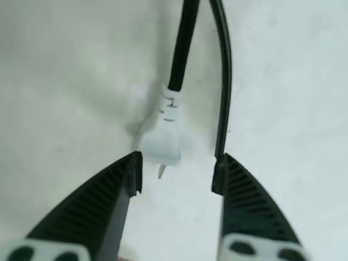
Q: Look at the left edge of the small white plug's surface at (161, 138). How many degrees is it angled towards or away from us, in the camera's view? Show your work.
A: Normal (right, down, forward): (0.06, 0.54, -0.84)
Result: towards by 1 deg
